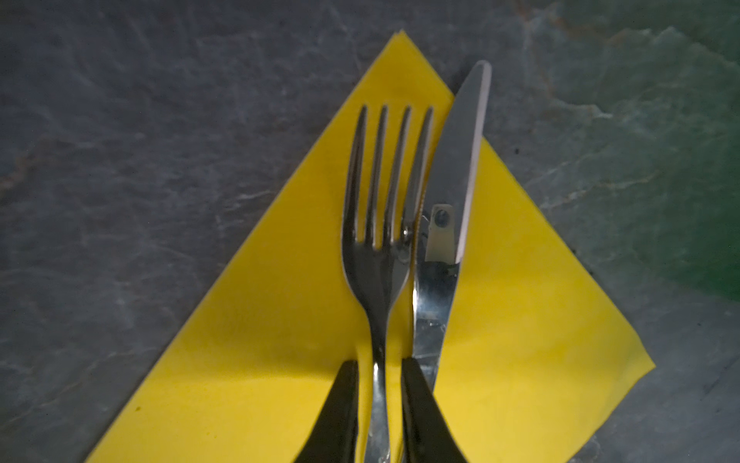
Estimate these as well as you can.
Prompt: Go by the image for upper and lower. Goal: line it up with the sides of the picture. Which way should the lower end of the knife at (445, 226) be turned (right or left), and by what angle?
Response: Turn it right by 9 degrees.

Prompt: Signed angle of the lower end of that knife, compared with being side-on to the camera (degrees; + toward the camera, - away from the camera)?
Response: -24

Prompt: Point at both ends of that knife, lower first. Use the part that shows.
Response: (418, 384) and (472, 60)

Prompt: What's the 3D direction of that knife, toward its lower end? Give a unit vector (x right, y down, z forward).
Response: x=-0.07, y=0.93, z=0.36

